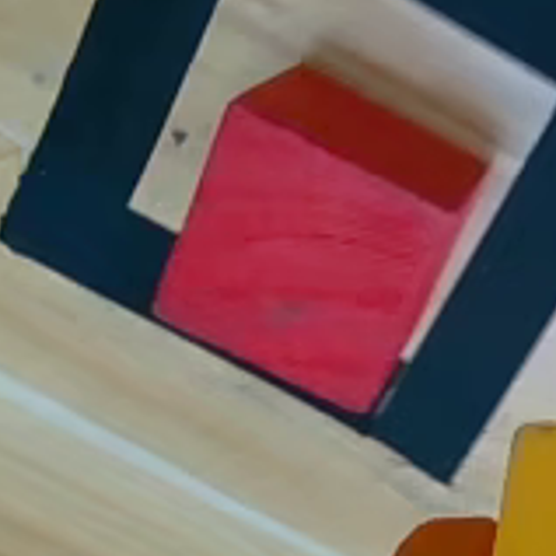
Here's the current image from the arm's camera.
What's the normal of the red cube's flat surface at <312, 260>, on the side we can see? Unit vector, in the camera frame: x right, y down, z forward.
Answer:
[-0.24, 0.35, -0.91]
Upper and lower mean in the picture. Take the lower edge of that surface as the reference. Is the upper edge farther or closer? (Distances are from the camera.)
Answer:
Closer.
